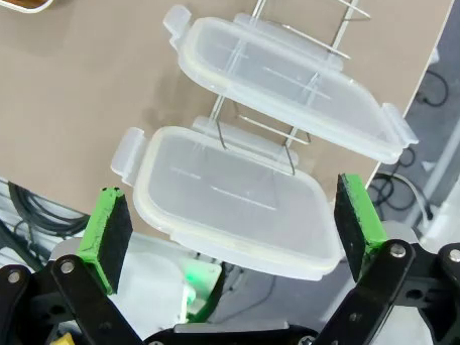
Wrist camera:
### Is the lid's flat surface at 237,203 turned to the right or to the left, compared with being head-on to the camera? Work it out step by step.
Normal (right, down, forward): (0.39, -0.74, -0.55)
Result: right

